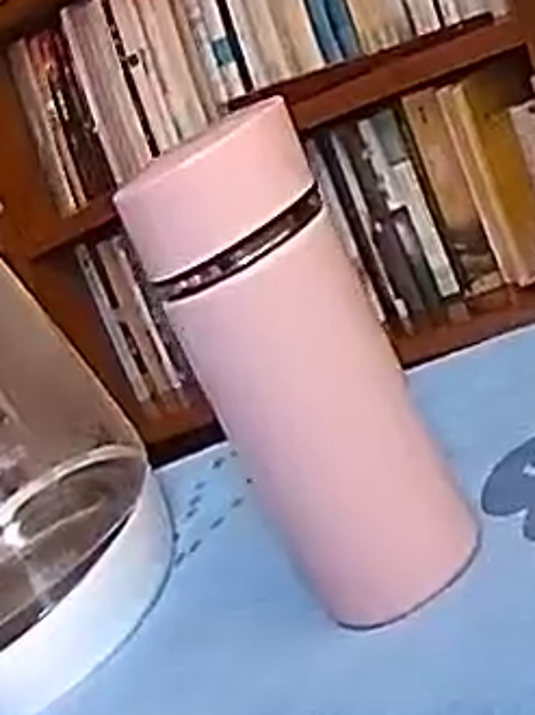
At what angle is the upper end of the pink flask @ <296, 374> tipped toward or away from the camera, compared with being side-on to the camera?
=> toward by 16 deg
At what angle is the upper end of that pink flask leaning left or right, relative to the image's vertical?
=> left by 27 deg
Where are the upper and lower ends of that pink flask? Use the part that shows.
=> <187, 139> and <425, 600>
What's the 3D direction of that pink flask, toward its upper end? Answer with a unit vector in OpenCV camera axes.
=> x=-0.49, y=-0.84, z=-0.24
